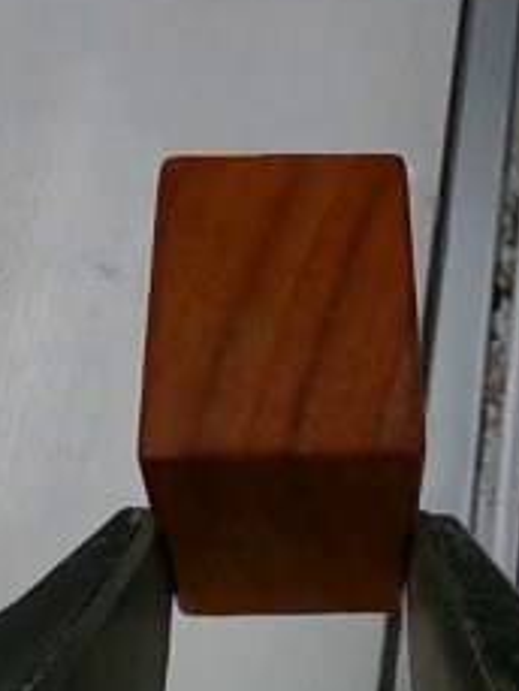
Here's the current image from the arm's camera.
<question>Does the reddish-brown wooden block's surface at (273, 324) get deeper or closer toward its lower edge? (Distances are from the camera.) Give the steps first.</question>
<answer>Normal (right, down, forward): (-0.01, -0.50, -0.86)
Result: closer</answer>
